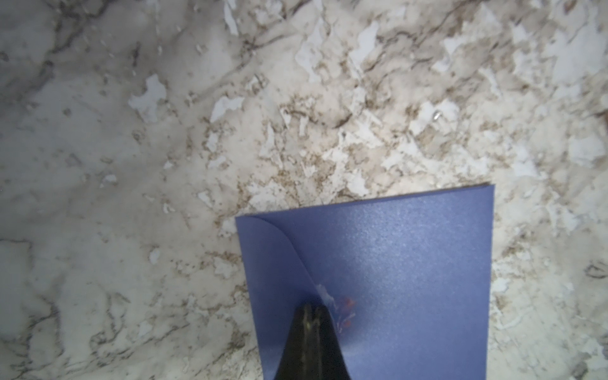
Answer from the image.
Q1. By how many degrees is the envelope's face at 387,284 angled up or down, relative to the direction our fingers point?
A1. 16 deg up

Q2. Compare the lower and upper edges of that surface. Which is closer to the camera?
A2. the upper edge

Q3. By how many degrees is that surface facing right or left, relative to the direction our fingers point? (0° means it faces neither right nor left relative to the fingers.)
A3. 3 deg right

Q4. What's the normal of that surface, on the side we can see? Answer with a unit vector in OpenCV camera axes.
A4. [0.04, 0.17, -0.99]

